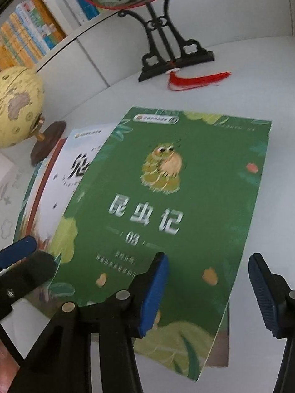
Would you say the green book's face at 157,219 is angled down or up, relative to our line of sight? Up
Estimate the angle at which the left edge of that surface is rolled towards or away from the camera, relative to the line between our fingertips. Away from the camera by 8 degrees
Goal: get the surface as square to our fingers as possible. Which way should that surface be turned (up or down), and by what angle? Turn it down by 39 degrees
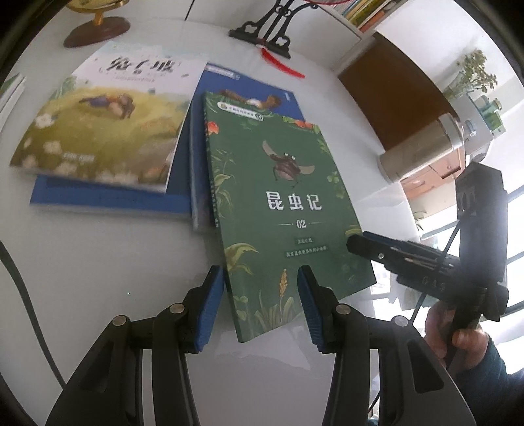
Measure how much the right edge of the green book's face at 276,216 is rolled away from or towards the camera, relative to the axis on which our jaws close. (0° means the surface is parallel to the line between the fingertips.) Away from the camera by 27 degrees
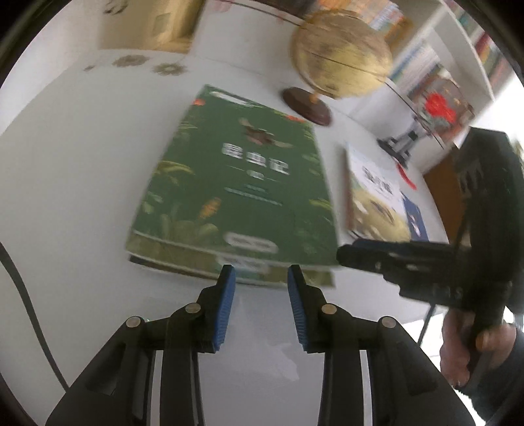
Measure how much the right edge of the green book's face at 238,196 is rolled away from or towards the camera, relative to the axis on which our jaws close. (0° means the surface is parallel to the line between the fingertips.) Away from the camera by 21 degrees
